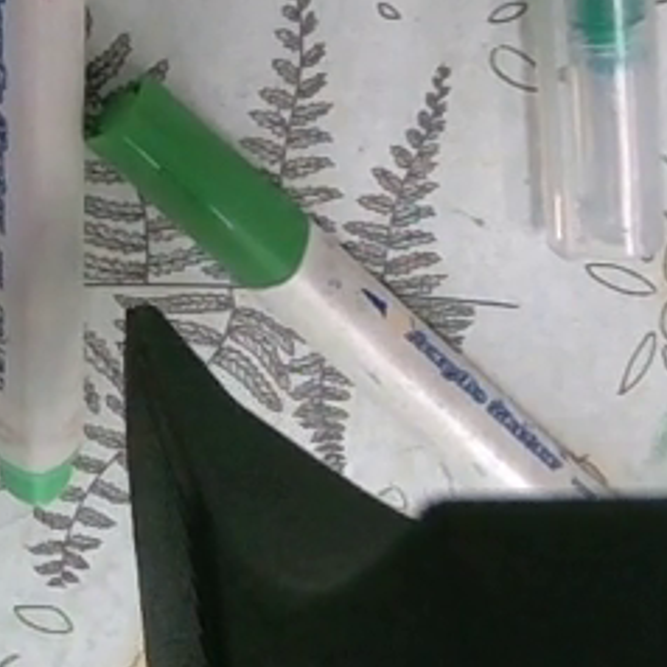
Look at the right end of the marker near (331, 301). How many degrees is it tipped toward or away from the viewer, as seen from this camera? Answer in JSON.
{"direction": "away", "degrees": 27}
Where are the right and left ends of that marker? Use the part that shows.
(579, 520) and (107, 104)
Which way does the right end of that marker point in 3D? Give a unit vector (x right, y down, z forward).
(0.67, 0.59, 0.44)
